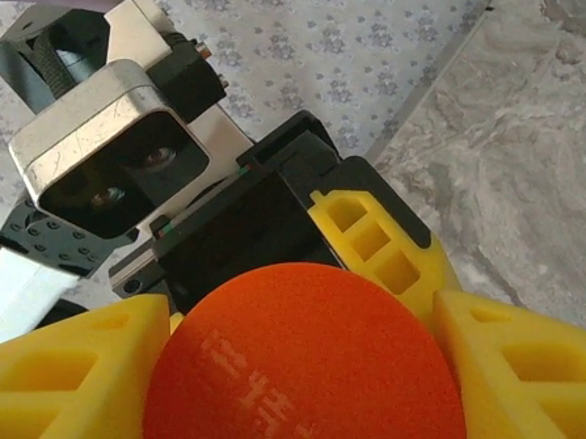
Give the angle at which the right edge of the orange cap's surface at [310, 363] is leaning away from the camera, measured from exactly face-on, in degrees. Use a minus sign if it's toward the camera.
-2
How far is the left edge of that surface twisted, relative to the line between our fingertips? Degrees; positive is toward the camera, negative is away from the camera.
-3
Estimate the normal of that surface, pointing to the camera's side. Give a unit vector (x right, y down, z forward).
(-0.06, -0.37, -0.93)
